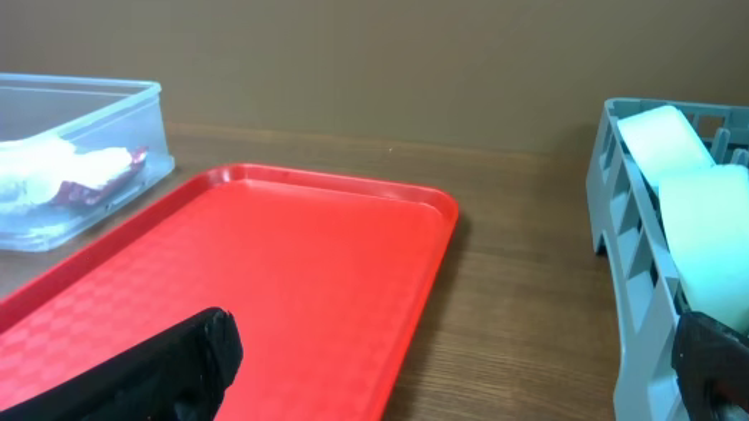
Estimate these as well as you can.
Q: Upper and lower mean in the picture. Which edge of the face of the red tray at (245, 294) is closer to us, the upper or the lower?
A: the lower edge
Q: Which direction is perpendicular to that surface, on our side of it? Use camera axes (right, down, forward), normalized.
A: (-0.06, -0.85, -0.52)
